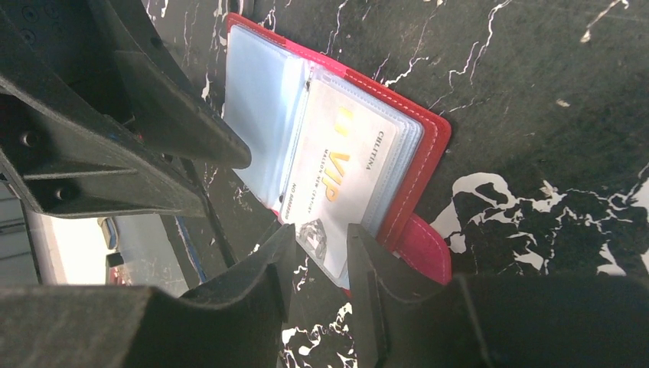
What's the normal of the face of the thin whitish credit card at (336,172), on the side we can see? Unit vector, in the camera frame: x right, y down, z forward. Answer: (-0.74, 0.16, -0.65)
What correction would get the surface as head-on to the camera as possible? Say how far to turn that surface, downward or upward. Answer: turn it 11 deg up
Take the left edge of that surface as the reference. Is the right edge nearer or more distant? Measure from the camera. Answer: nearer
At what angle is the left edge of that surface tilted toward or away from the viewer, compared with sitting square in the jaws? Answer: 48 deg away
